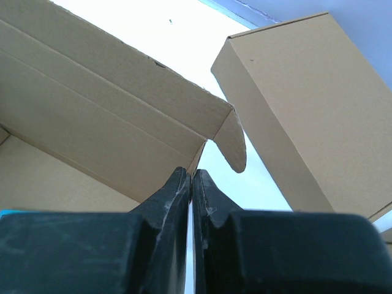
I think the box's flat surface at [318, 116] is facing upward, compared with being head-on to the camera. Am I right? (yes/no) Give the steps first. Normal (right, down, forward): x=0.19, y=-0.34, z=-0.92
Result: Yes
